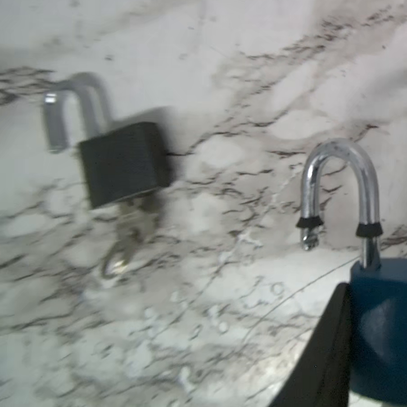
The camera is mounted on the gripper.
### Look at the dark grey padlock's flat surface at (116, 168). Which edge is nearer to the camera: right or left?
Right.

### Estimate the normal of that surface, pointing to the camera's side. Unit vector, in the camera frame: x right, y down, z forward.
(-0.62, 0.13, -0.77)

